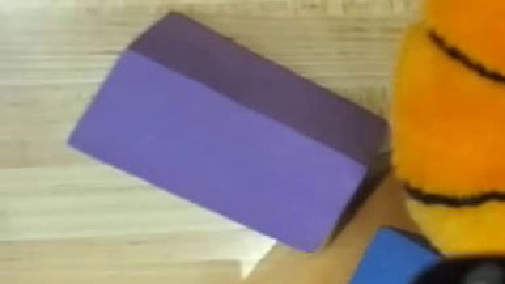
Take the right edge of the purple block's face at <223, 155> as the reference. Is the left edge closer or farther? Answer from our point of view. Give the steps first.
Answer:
Normal (right, down, forward): (-0.25, 0.26, -0.93)
Result: farther
